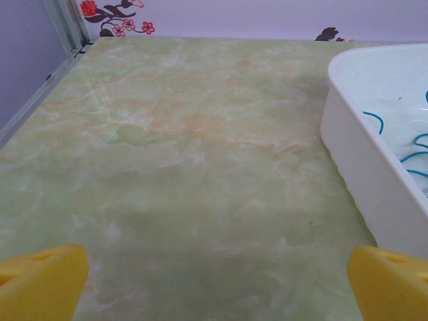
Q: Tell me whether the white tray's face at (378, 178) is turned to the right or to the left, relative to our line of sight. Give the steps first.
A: Normal (right, down, forward): x=-0.98, y=0.18, z=0.09
Result: to the left
